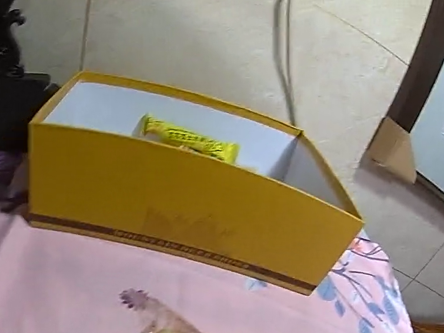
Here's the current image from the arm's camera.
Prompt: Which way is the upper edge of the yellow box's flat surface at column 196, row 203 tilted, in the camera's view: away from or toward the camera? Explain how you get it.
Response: Normal (right, down, forward): x=0.08, y=0.47, z=-0.88
Result: Toward

